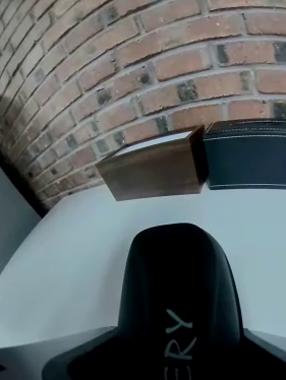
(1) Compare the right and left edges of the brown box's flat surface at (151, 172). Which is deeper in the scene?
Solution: Left
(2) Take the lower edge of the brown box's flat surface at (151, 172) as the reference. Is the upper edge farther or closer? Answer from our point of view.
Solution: Closer
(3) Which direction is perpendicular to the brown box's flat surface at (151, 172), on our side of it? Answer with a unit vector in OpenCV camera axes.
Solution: [-0.43, 0.53, -0.73]
